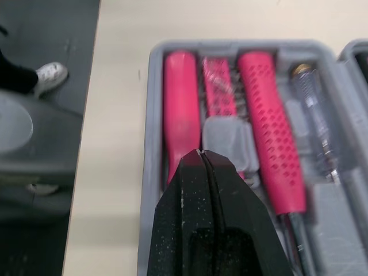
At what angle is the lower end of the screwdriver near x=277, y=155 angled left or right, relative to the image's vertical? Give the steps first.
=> Ends: lower x=305, y=275; upper x=252, y=51
Result: Right by 13 deg.
